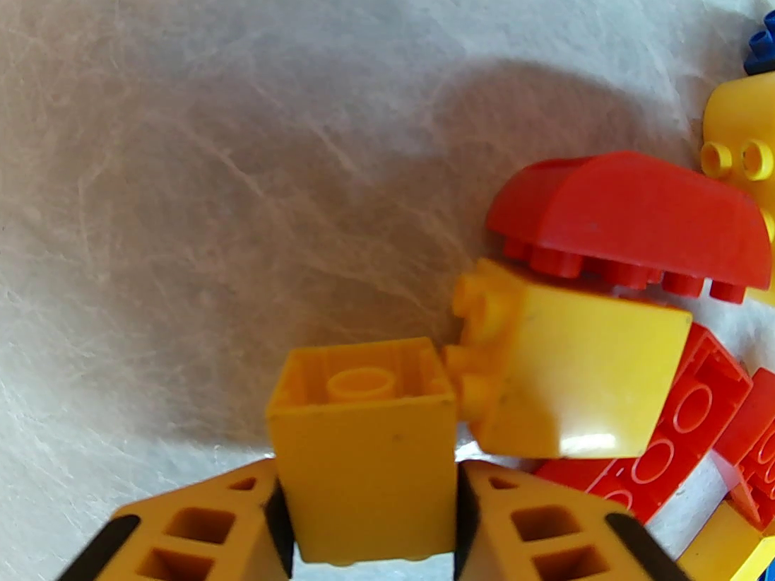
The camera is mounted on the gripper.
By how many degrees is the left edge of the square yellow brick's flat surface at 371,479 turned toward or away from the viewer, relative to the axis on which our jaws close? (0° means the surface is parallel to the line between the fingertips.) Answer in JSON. {"direction": "away", "degrees": 3}
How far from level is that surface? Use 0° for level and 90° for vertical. 2 degrees.
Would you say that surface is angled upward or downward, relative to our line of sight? Down.
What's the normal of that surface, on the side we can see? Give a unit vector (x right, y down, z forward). [0.06, 0.18, -0.98]
